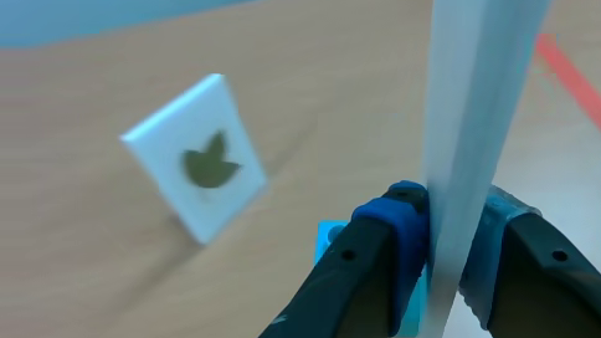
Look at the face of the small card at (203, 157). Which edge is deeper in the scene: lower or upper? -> Lower.
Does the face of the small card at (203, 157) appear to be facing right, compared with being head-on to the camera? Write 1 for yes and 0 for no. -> 1
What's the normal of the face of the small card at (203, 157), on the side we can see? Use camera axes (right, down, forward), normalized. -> (0.80, 0.37, -0.47)
